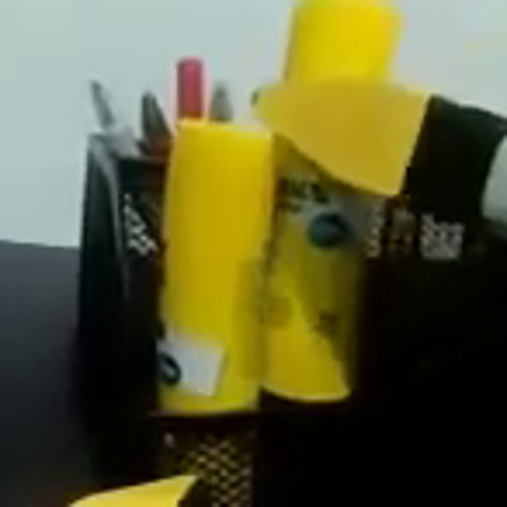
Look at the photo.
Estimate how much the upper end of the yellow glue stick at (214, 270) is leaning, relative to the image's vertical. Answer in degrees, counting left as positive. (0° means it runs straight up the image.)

-4

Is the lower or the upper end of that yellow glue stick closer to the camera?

Upper

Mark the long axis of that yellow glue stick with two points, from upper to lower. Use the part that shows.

(228, 123) and (210, 416)

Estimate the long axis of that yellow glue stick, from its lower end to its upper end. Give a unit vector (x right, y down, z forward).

(0.09, -0.98, -0.17)

